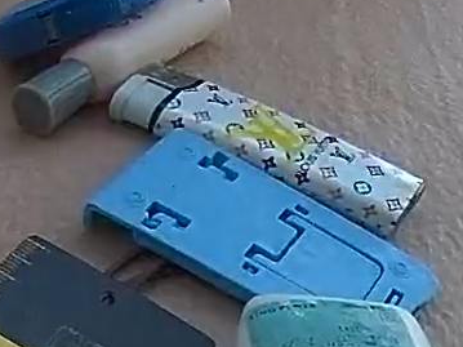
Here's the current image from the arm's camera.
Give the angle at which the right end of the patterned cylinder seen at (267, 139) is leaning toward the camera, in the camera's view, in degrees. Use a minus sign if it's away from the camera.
15
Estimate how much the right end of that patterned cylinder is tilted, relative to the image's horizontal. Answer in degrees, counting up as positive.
-25
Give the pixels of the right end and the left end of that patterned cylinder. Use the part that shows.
(410, 210) and (122, 76)
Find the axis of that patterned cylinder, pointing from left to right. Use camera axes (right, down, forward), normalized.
[0.86, 0.44, -0.27]
